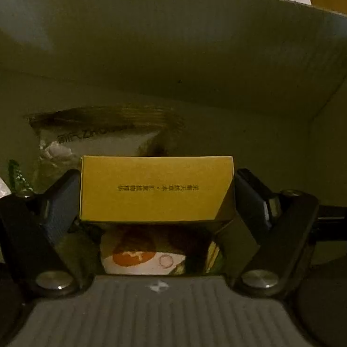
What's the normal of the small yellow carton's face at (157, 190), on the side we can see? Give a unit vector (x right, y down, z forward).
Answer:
(0.08, 0.02, -1.00)
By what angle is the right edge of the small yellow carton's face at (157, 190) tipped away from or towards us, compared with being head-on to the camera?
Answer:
2 degrees away
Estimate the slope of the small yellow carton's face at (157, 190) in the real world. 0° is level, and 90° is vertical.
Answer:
17 degrees
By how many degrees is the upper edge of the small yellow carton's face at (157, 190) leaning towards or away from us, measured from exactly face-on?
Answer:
4 degrees towards
